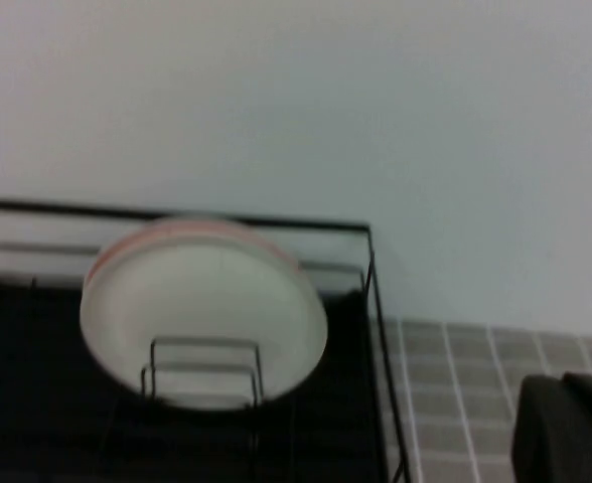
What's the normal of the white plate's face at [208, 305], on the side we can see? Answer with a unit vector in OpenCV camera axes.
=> (0.00, 0.44, -0.90)
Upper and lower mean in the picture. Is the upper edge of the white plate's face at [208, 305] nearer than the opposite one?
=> Yes.
